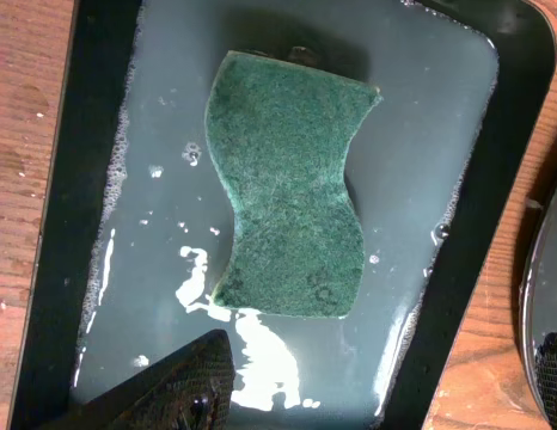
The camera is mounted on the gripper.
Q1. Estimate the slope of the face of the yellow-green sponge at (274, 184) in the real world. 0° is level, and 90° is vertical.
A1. 1 degree.

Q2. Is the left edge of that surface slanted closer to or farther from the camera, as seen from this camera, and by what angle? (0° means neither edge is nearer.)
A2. Closer by 1 degree.

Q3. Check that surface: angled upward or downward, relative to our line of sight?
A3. Down.

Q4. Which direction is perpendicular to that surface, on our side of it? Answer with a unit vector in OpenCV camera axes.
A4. x=0.02, y=0.27, z=-0.96

